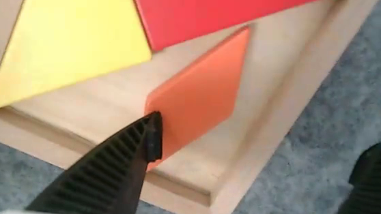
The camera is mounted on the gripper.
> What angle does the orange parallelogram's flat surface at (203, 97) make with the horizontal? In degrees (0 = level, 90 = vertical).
5°
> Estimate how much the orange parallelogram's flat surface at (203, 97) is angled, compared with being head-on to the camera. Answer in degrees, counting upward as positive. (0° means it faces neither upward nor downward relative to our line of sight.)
-26
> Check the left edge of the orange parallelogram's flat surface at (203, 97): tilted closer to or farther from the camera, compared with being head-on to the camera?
Closer
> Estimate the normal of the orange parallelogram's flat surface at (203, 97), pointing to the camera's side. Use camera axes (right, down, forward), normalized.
x=0.09, y=0.46, z=-0.88
